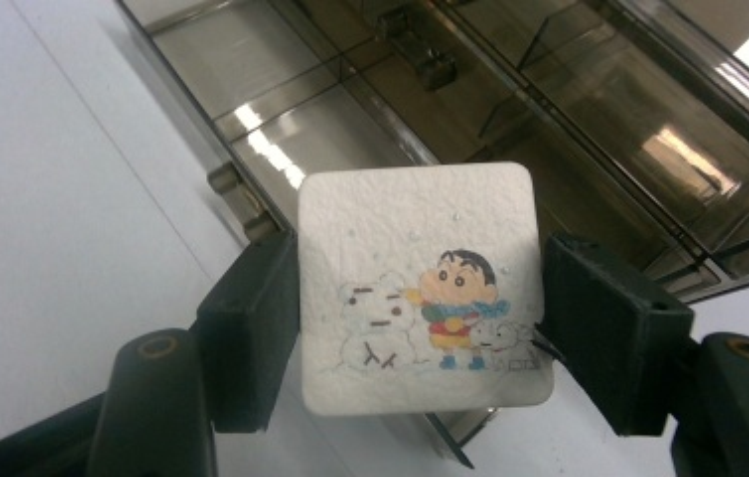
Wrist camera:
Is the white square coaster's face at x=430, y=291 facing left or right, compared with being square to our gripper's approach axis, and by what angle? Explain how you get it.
Normal (right, down, forward): x=-0.03, y=-0.13, z=-0.99
Fingers: x=0.01, y=-0.31, z=0.95
Result: left by 1 degree
